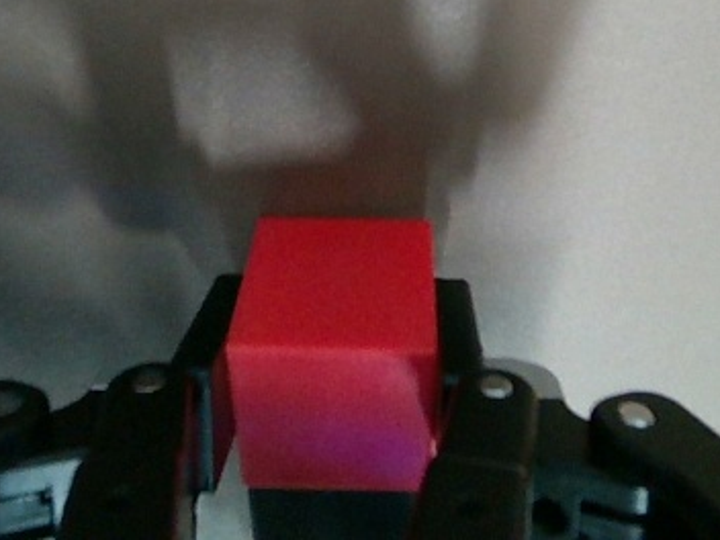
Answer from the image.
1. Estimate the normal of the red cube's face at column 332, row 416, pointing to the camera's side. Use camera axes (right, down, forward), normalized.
[-0.04, 0.59, -0.81]
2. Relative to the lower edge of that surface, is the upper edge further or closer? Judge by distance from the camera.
Closer.
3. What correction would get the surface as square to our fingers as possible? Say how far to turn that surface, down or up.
Turn it 16 degrees up.
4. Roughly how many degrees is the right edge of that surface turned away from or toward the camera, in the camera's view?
6 degrees toward.
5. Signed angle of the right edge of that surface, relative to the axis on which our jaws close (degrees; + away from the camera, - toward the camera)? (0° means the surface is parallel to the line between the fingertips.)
-1
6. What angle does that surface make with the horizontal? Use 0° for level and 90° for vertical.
13 degrees.
